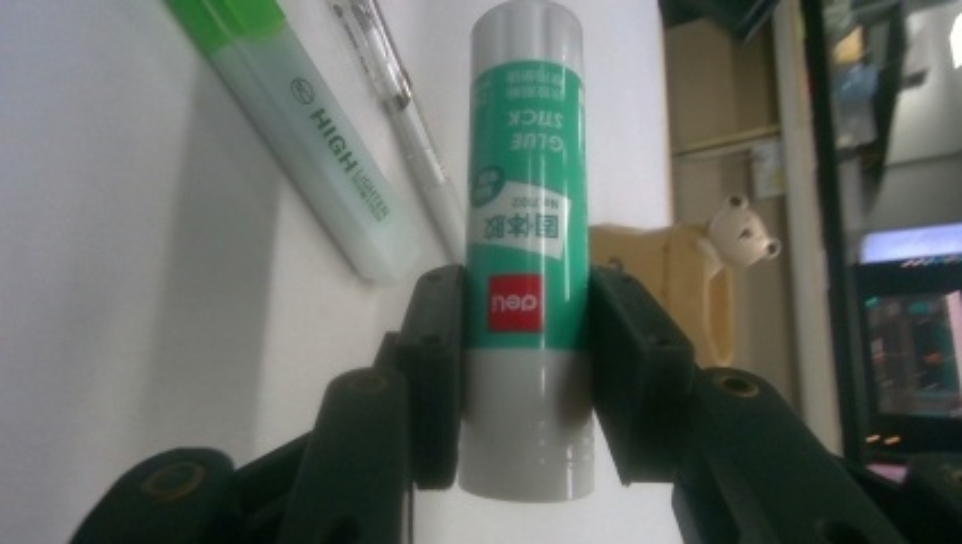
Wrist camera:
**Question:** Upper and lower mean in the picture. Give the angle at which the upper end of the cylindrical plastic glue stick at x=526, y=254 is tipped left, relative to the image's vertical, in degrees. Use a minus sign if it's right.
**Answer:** 0

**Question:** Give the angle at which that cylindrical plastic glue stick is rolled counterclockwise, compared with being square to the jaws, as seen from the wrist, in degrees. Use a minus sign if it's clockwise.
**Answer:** -1

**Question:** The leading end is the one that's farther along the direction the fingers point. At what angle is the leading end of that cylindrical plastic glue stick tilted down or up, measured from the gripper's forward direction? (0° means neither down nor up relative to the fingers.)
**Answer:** 62 degrees up

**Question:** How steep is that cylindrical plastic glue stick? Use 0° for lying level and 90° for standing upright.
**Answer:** 0 degrees

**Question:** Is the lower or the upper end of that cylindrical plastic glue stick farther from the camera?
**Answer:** the upper end

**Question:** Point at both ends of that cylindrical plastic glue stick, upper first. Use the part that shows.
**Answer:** x=527, y=0 and x=525, y=499

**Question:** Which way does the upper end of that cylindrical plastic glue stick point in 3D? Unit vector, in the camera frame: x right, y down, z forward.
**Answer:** [0.02, -0.98, 0.17]

